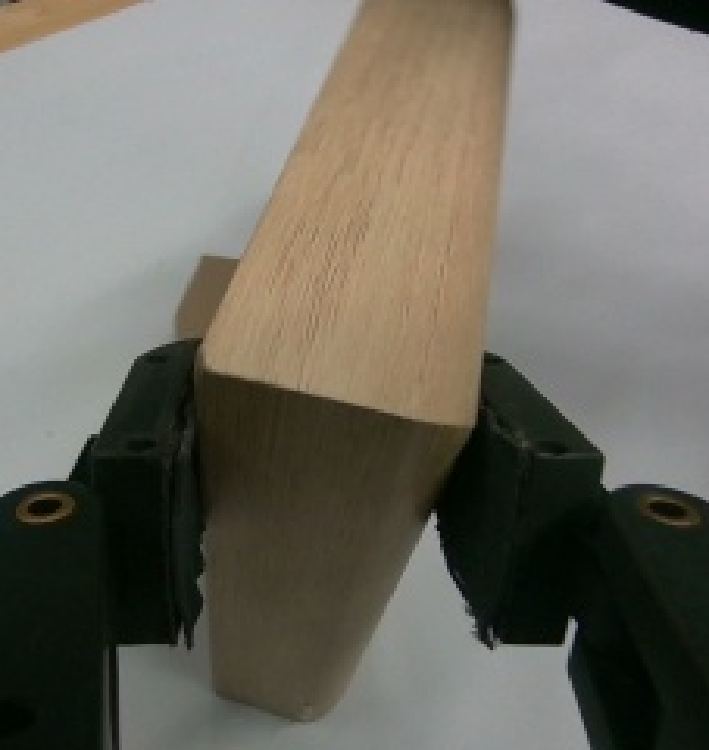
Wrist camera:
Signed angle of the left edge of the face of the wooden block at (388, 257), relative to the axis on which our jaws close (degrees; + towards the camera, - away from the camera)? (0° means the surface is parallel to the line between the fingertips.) 3
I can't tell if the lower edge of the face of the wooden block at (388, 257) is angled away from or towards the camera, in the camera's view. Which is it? Towards.
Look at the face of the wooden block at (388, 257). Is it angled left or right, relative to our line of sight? Right.
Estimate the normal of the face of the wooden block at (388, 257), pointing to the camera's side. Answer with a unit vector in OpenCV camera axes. (0.16, -0.61, -0.78)
